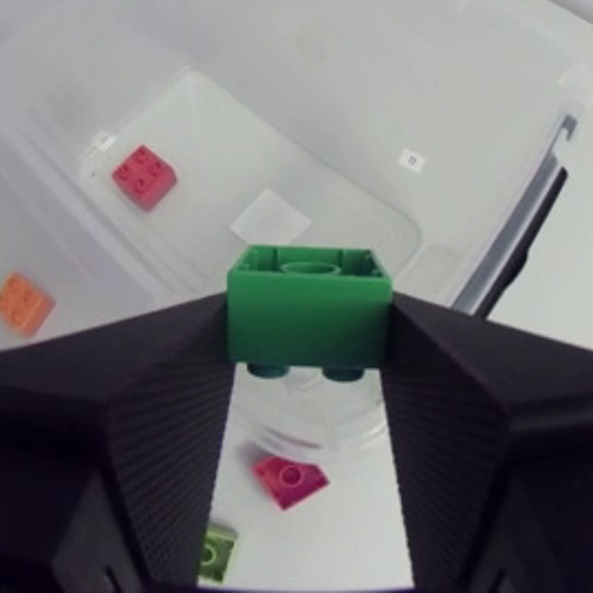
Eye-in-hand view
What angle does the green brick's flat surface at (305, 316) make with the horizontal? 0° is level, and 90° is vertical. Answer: 31 degrees
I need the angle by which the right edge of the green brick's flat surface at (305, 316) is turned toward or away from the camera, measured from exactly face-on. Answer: 2 degrees toward the camera
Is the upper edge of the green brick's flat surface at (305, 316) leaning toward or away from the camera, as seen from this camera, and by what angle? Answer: 18 degrees toward the camera
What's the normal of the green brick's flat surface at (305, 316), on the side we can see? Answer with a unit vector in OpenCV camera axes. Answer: [-0.05, 0.28, -0.96]
